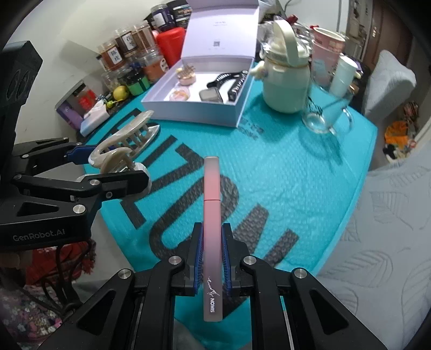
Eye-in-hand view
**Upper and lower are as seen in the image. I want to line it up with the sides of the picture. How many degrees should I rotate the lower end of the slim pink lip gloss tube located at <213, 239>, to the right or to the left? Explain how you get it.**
Ends: lower <214, 321>; upper <212, 156>
Result: Turn it 1 deg to the left

